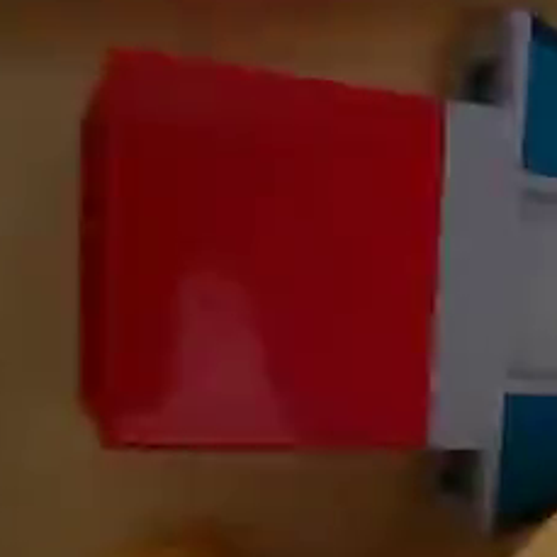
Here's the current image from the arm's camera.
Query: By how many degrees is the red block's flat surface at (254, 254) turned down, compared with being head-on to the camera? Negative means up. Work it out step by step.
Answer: Normal (right, down, forward): (0.22, -0.02, -0.98)
Result: -2
